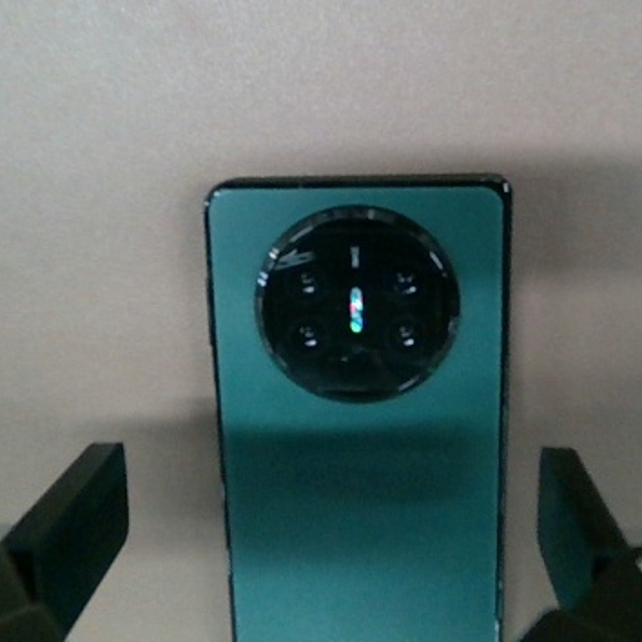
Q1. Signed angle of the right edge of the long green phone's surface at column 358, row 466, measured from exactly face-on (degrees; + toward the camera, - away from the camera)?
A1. 2

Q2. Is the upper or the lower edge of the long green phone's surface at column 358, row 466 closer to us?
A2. Upper

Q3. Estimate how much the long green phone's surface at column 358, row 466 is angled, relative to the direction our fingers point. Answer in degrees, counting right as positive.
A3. 0

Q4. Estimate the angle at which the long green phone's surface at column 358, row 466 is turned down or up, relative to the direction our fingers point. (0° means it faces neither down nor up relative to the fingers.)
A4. 5° down

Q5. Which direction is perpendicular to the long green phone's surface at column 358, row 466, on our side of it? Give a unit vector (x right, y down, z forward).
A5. x=-0.08, y=0.36, z=-0.93

